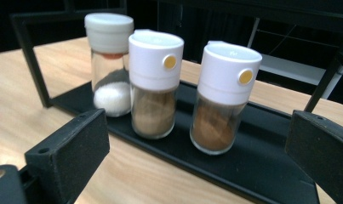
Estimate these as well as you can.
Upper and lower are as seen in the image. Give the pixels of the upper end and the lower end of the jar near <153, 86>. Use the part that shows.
<158, 31> and <149, 138>
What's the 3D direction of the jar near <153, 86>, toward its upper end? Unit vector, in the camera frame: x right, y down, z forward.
x=0.13, y=-0.81, z=-0.58
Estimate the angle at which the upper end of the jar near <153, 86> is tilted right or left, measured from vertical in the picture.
5° right
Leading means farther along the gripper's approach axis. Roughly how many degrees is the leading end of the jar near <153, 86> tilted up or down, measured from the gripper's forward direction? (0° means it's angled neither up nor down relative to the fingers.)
73° down
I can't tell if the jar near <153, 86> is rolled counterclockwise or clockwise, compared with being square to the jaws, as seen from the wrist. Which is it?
Clockwise
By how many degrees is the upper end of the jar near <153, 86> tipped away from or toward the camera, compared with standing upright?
3° toward the camera
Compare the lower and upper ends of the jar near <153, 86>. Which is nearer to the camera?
The upper end
